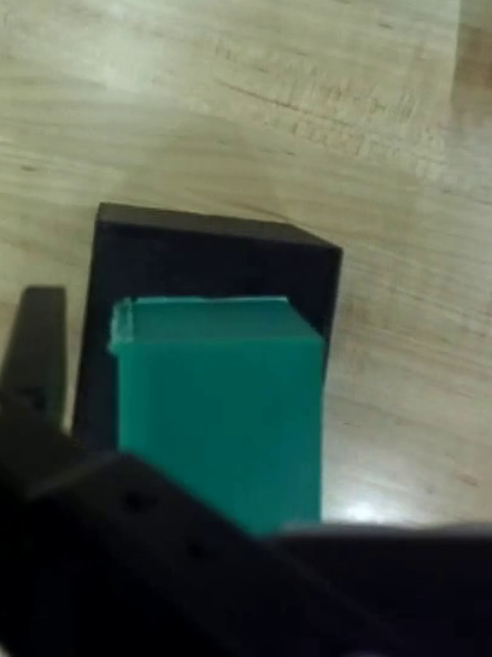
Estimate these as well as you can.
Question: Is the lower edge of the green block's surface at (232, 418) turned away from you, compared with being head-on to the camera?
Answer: Yes

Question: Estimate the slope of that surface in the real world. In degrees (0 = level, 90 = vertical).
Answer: 4 degrees

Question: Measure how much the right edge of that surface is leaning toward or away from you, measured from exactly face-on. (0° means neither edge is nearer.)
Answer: 8 degrees away

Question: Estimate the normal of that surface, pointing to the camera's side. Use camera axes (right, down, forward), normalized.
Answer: [0.15, 0.18, -0.97]

